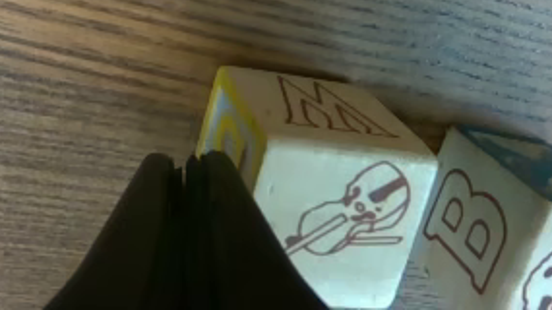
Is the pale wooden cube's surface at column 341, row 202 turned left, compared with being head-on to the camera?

no

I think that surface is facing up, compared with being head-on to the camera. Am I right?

no

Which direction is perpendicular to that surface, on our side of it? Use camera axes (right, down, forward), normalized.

[0.27, 0.45, -0.85]

